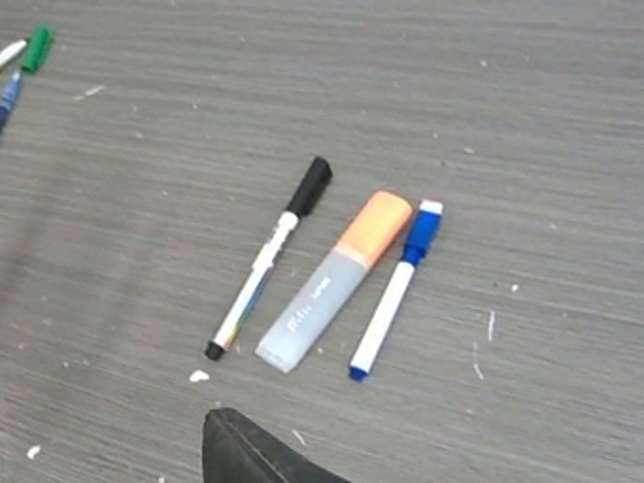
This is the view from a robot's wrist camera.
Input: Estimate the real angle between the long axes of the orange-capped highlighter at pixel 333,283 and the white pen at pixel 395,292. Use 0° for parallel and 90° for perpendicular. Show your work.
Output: Ends: lower 273,366; upper 397,194
Axis, upper to lower (right, down, forward): [-0.53, 0.77, -0.36]
Other ends: upper 437,201; lower 354,379
Other axis, lower to upper: [0.38, -0.84, 0.40]
Result: 10 degrees
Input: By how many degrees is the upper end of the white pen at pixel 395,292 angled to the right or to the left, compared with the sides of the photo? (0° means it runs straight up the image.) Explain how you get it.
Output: Ends: upper 437,201; lower 354,379
Result: To the right by 25 degrees
